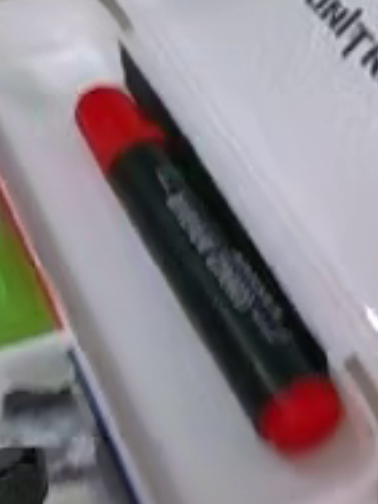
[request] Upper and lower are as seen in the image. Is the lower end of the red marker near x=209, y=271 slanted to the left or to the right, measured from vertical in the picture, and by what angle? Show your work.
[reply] Ends: lower x=322, y=442; upper x=89, y=91
Result: 34° to the right
